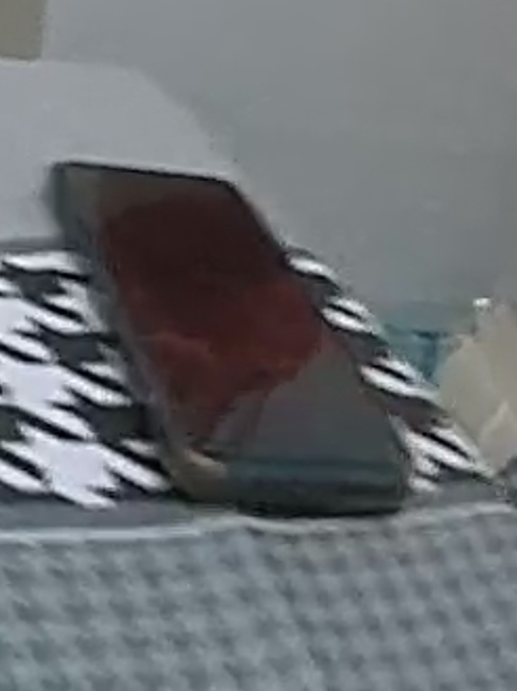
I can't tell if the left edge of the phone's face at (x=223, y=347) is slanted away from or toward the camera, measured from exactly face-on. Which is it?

Toward the camera.

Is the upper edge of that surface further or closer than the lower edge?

Further.

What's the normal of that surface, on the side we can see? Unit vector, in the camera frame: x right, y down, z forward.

x=0.30, y=-0.82, z=-0.48

